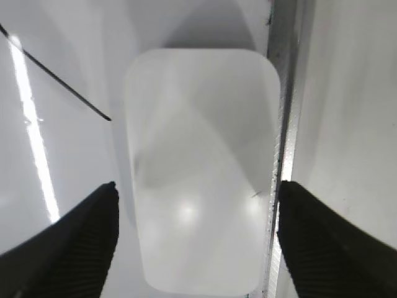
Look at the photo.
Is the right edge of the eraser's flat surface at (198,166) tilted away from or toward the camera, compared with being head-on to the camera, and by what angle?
toward the camera by 5 deg
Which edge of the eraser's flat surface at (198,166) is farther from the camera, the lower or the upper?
the lower edge
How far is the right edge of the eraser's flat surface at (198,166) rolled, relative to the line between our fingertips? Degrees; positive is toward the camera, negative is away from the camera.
6
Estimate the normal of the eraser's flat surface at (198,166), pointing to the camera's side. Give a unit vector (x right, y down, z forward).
(-0.08, 0.44, -0.89)
